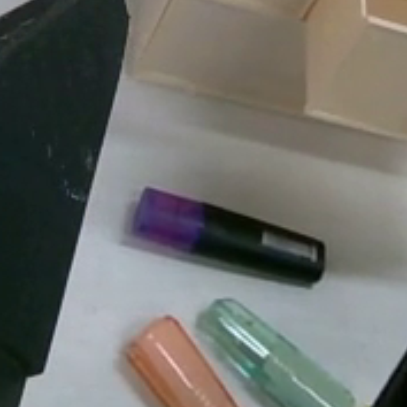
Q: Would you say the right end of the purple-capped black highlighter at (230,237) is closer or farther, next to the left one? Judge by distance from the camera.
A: farther
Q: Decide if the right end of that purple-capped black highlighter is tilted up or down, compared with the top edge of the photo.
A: down
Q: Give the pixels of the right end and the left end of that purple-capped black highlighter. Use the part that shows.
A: (325,264) and (135,210)
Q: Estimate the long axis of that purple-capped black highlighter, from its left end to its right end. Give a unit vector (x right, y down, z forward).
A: [0.92, 0.29, 0.25]
